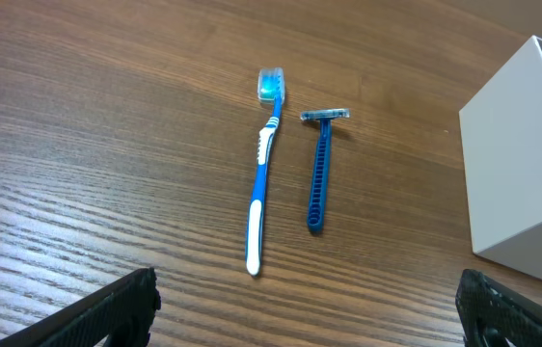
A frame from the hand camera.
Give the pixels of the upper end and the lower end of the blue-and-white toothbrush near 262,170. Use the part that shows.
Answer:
277,67 and 248,274
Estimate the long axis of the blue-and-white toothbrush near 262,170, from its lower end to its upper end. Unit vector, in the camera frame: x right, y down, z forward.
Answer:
[0.10, -0.83, 0.54]
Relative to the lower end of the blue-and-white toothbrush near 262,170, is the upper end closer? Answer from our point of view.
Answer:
No.
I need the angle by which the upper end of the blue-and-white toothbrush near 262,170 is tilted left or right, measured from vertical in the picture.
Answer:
8 deg right.
